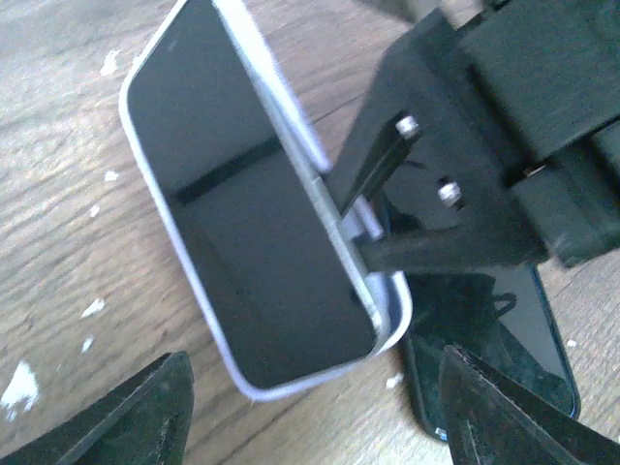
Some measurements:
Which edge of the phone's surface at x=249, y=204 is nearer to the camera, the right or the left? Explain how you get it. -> Normal (right, down, forward): [-0.55, 0.13, -0.83]
Result: Right.
